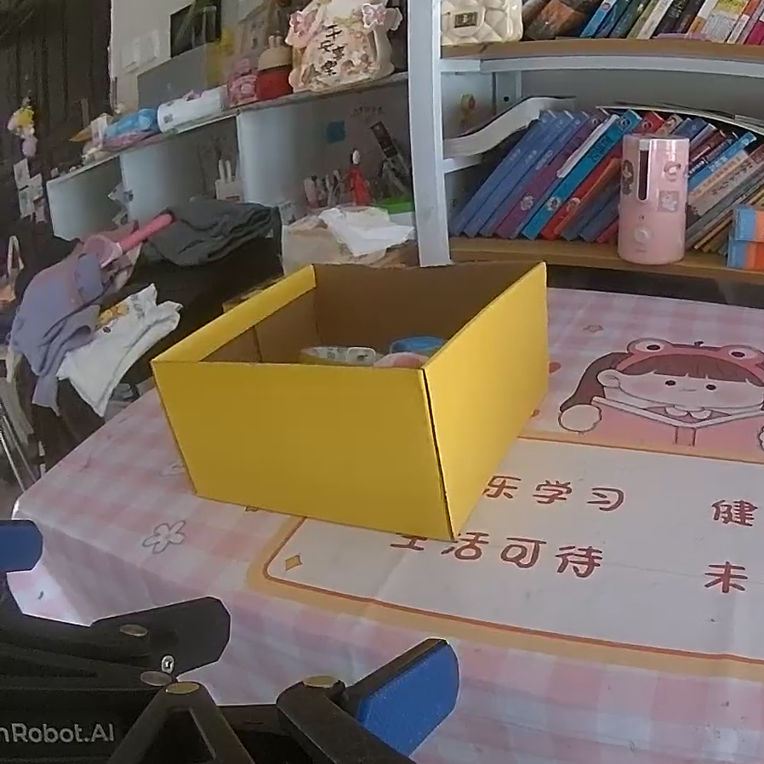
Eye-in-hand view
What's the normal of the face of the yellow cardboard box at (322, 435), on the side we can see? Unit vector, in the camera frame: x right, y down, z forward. (-0.48, 0.45, -0.75)
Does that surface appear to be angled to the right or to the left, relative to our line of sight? Left.
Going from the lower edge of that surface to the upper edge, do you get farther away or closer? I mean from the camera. Closer.
